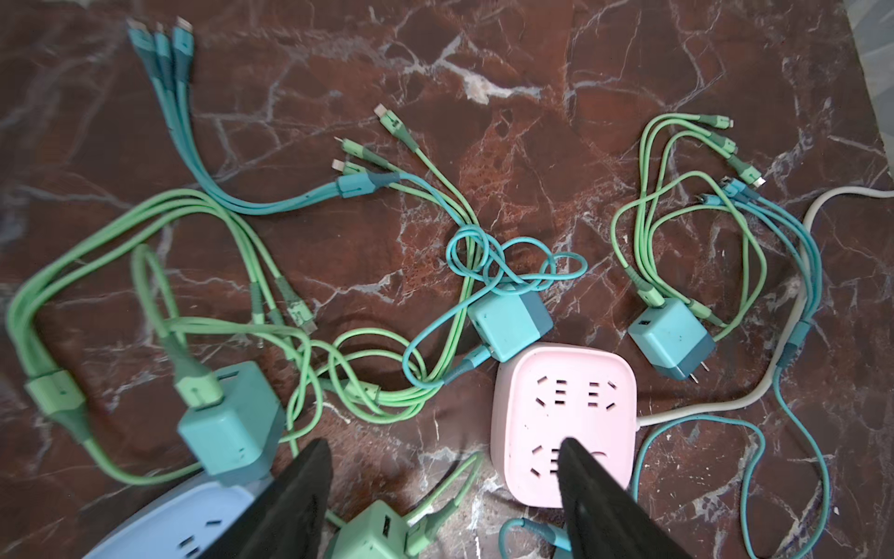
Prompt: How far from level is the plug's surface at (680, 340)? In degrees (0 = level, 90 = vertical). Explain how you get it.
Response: Normal (right, down, forward): x=0.09, y=-0.09, z=-0.99
Up: x=0.21, y=-0.06, z=-0.98
Result: 7°

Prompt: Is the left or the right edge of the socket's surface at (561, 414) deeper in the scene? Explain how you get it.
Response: Normal (right, down, forward): x=0.20, y=-0.05, z=-0.98
Result: The right edge

